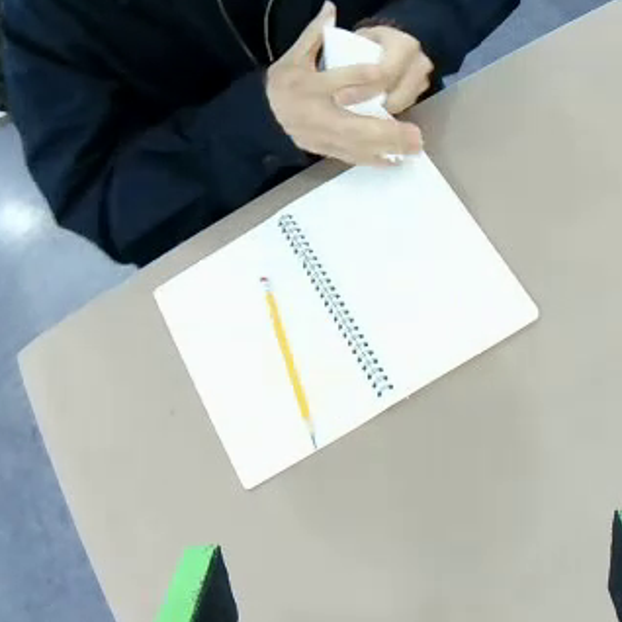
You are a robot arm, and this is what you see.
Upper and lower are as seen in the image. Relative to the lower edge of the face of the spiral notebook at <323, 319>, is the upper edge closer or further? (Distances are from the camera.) further
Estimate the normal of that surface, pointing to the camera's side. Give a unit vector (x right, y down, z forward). (-0.24, -0.33, -0.91)
